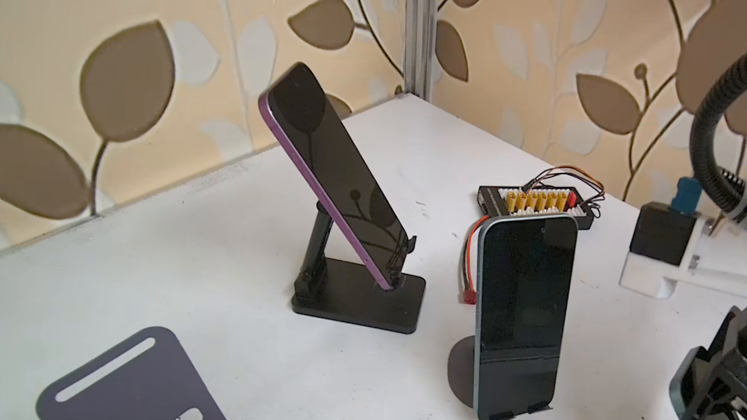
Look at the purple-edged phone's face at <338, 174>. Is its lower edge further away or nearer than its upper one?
nearer
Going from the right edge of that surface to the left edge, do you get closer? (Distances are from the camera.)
yes
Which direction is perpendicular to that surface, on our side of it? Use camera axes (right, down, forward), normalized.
(0.81, -0.34, -0.49)
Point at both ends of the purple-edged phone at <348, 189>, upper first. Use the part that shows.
<275, 77> and <406, 278>
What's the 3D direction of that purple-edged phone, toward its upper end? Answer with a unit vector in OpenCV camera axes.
(-0.52, -0.78, -0.33)
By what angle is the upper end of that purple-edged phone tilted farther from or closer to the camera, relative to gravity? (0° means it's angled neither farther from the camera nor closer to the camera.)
12 deg farther from the camera
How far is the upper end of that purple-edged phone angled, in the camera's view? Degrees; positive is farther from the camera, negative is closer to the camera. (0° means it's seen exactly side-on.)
-17
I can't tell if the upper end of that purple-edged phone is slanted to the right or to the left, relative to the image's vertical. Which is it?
to the left
